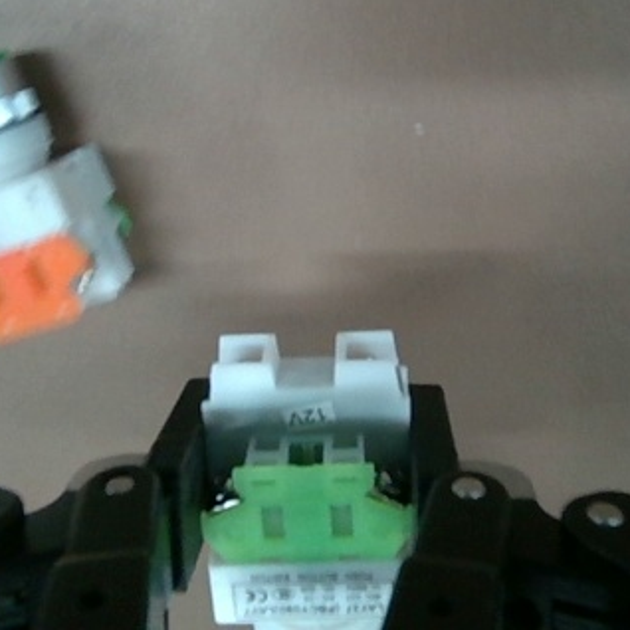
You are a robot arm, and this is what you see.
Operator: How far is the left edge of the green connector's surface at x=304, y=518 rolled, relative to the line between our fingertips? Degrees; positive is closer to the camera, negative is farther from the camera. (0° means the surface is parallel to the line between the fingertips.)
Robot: 2
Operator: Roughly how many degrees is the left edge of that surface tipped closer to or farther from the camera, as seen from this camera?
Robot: 2° farther from the camera.
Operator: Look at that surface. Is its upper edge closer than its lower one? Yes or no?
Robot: Yes.
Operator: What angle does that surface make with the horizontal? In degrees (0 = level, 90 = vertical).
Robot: 6°.
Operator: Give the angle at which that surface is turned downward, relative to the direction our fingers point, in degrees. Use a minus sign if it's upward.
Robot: 7
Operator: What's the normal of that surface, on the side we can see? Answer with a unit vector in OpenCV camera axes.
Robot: x=-0.02, y=0.39, z=-0.92
